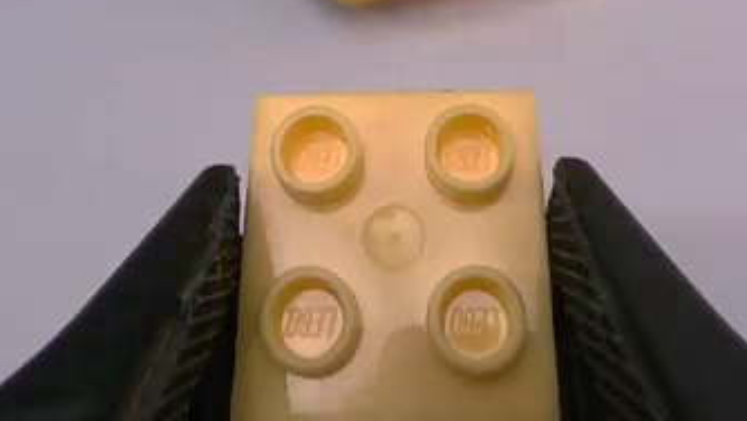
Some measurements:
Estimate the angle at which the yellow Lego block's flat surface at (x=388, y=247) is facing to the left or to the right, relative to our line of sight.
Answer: 1° left.
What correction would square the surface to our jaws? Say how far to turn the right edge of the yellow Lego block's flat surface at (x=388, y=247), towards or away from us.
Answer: 0°.
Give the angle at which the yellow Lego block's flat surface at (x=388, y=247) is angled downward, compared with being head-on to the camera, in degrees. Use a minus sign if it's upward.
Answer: -11
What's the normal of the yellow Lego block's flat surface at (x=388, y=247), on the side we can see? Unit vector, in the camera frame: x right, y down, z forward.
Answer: x=-0.03, y=-0.22, z=-0.98
